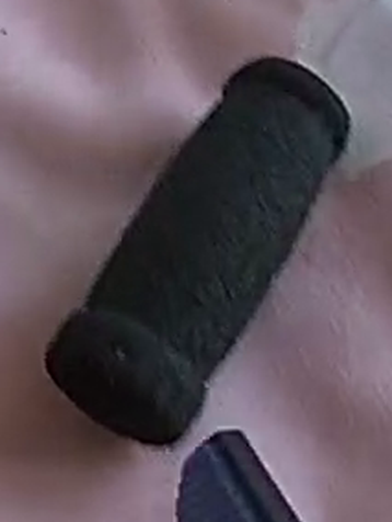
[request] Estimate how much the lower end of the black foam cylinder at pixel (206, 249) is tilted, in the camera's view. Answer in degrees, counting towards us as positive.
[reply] 27
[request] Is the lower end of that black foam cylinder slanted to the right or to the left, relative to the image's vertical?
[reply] left
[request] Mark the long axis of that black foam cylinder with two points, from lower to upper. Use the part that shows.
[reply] (103, 429) and (302, 65)
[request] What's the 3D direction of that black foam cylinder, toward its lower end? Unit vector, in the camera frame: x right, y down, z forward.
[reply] [-0.44, 0.79, -0.43]
